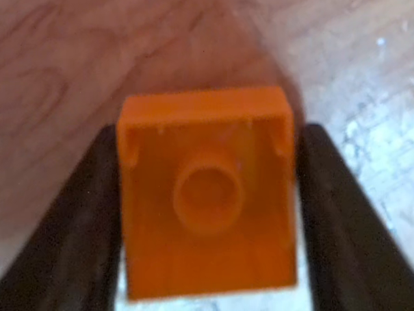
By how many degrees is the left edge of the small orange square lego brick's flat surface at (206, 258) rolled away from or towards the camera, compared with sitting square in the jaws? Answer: Towards by 1°.
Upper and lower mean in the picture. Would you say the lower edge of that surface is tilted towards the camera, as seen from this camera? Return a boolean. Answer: False
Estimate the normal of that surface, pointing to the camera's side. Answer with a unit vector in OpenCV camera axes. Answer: [0.01, 0.47, -0.88]
